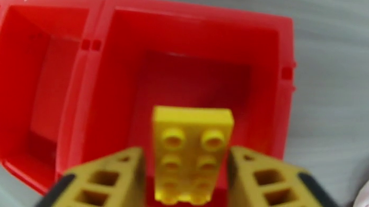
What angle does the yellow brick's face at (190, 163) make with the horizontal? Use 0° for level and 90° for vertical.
42°.
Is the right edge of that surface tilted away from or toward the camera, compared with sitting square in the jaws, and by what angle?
Away by 1°.
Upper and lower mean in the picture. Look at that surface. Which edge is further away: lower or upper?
Lower.
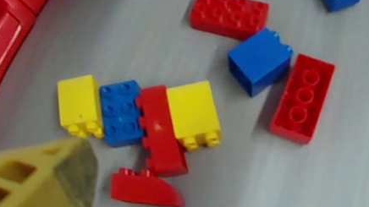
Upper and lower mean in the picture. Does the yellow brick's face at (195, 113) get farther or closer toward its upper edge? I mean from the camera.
Farther.
